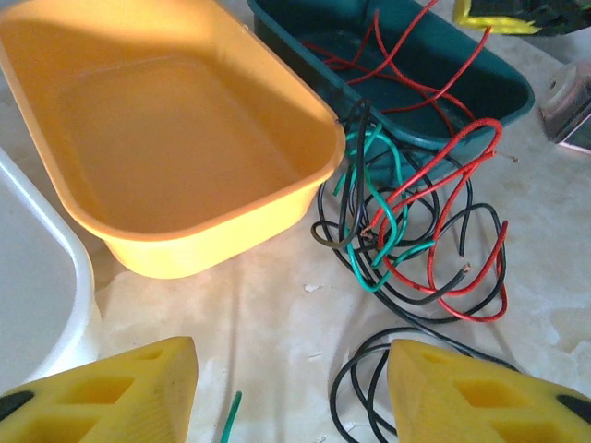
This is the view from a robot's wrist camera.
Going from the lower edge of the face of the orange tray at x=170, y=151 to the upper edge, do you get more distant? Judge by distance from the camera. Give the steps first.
Normal (right, down, forward): (0.16, -0.57, -0.81)
Result: Yes.
